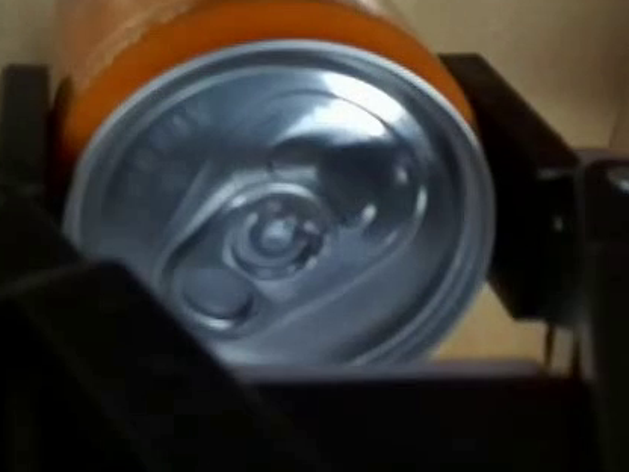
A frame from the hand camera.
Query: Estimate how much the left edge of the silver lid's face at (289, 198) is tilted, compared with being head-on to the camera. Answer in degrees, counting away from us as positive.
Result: -14
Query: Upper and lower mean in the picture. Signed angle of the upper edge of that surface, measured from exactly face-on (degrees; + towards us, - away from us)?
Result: 27
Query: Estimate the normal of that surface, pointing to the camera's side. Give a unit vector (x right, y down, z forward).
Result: [0.24, 0.46, -0.85]
